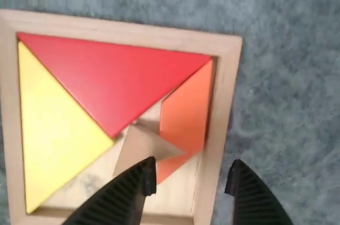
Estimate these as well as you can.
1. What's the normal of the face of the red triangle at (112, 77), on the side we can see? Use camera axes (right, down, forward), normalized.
(0.02, 0.17, -0.98)
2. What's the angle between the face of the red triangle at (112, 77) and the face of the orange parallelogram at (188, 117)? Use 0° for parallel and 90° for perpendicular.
2 deg
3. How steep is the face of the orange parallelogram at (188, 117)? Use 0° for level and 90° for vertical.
4 deg
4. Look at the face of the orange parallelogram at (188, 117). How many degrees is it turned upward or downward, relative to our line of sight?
Downward by 13 deg
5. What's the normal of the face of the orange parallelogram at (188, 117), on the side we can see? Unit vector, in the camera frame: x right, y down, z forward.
(0.01, 0.20, -0.98)
